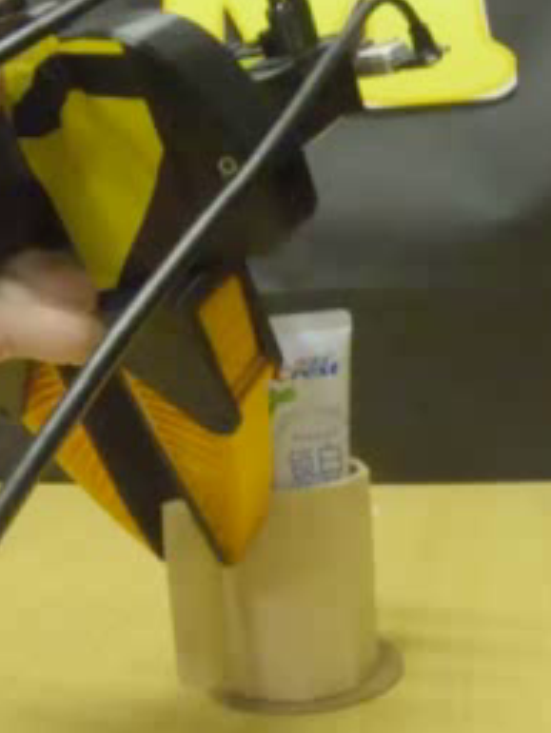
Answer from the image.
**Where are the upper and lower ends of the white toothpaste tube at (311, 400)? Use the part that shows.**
(315, 311) and (309, 489)

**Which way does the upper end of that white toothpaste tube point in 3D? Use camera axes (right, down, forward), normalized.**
x=0.03, y=-1.00, z=-0.04

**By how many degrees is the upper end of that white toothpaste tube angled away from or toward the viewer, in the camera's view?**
5 deg toward the viewer

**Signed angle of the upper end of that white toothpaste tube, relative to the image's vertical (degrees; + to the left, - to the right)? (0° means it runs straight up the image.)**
-2

